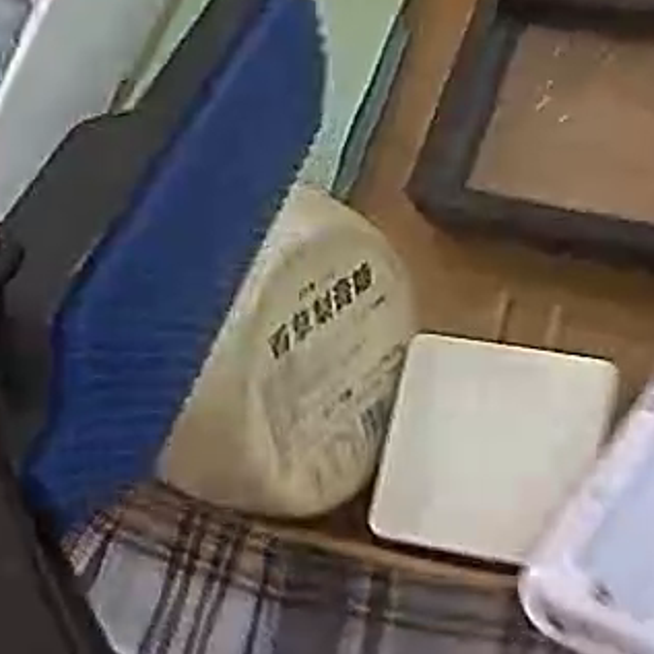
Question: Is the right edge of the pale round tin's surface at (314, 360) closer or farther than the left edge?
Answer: farther

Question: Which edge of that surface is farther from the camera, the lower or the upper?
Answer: lower

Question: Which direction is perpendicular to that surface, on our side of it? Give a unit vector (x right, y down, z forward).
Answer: x=0.81, y=0.20, z=-0.56

